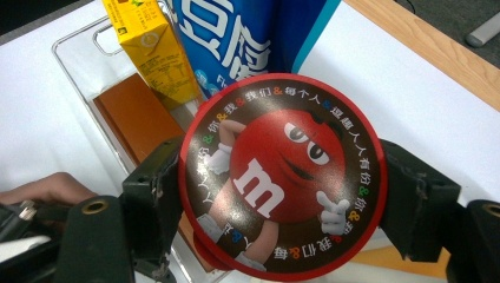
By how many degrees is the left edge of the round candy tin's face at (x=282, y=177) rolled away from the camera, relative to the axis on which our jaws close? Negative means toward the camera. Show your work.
Normal (right, down, forward): x=-0.02, y=-0.18, z=-0.98
Line between the fingertips: x=1.00, y=0.01, z=0.01
Result: 1
